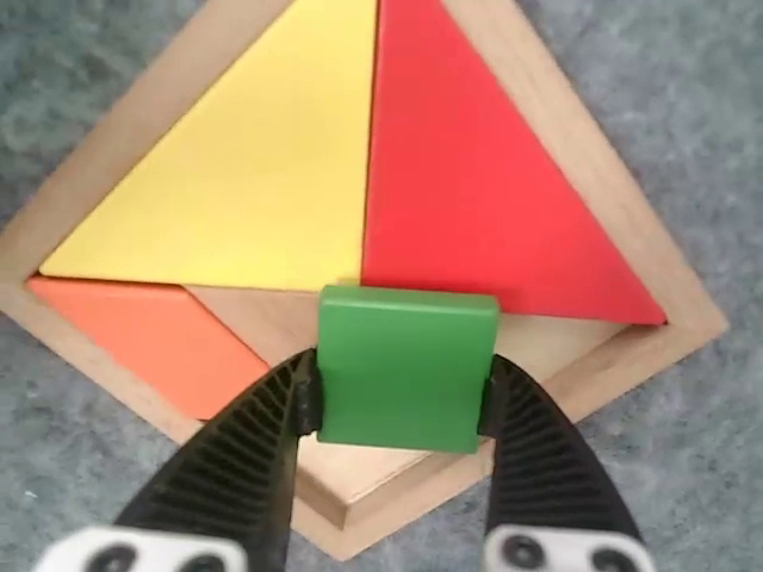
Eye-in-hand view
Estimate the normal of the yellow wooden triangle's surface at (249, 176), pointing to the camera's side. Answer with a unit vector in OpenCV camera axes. [0.01, 0.45, -0.89]
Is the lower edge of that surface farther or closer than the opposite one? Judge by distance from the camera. farther
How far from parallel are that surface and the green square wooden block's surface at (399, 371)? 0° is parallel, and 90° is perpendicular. 3 degrees
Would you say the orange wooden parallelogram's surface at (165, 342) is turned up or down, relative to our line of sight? down
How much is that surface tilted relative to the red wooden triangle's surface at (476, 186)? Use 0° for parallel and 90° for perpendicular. 5 degrees
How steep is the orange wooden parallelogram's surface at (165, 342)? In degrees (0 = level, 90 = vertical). 1 degree
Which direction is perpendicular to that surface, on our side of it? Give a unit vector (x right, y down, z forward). [0.03, 0.42, -0.91]
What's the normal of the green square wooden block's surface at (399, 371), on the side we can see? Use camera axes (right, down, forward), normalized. [-0.03, 0.40, -0.91]
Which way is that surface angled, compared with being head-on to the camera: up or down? down
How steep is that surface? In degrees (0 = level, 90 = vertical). 3 degrees
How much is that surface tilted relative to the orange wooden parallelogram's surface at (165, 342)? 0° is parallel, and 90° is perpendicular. 4 degrees
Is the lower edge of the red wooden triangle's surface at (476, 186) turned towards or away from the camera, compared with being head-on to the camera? away
